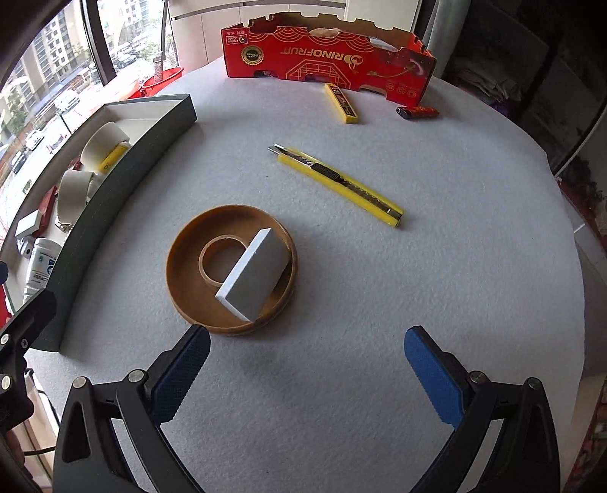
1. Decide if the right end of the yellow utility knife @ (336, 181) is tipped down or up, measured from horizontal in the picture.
Down
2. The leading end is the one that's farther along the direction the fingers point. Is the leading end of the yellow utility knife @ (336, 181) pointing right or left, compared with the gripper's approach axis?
Left
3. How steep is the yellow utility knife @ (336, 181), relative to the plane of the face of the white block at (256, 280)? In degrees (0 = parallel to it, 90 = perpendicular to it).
45°
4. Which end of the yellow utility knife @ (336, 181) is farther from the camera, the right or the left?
Left
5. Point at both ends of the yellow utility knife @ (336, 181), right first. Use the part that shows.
(401, 222) and (269, 145)
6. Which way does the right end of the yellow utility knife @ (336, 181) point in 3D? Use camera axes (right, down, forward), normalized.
x=0.79, y=0.56, z=-0.26
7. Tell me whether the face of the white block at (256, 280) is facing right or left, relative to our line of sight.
Right
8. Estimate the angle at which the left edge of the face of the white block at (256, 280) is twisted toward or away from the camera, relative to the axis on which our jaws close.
49° toward
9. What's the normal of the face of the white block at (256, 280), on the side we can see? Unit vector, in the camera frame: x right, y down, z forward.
x=0.75, y=-0.09, z=-0.65
